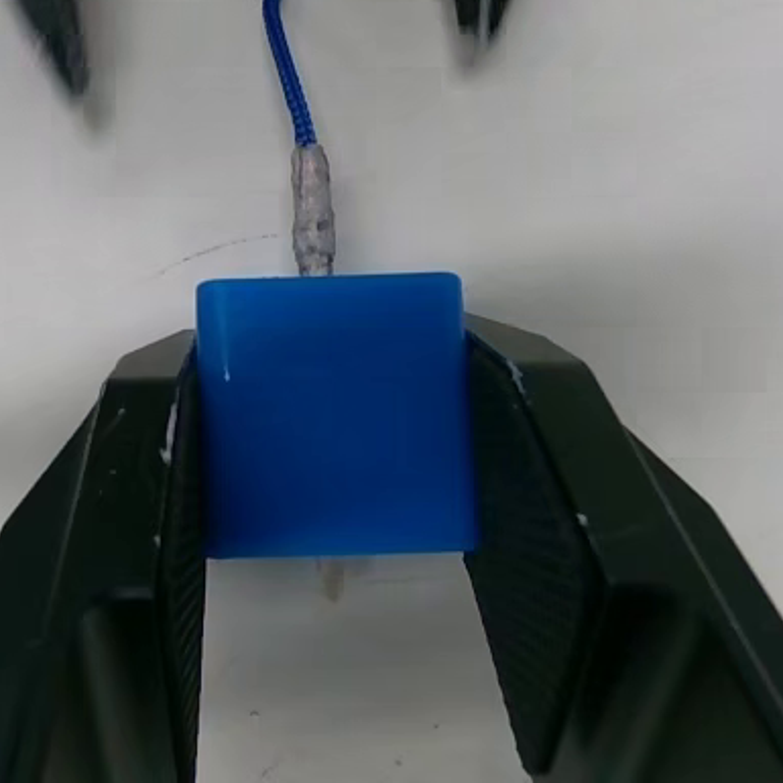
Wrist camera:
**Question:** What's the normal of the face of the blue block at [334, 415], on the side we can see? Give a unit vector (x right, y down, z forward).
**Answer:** (0.18, -0.01, -0.98)

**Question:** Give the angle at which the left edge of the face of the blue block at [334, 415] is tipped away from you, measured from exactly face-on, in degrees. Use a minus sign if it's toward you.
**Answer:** -6

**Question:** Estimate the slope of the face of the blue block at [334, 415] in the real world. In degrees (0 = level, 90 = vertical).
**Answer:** 3°.

